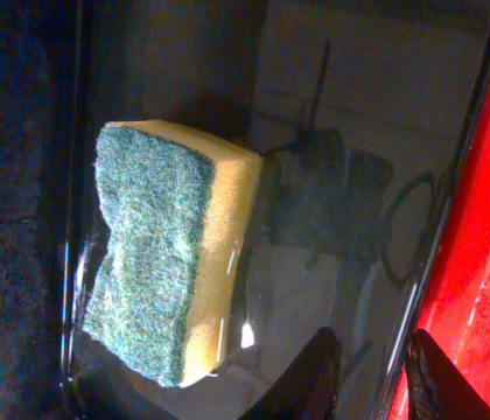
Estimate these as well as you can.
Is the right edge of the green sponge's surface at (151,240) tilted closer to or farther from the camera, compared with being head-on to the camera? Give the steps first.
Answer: Normal (right, down, forward): [-0.64, 0.13, -0.76]
Result: closer
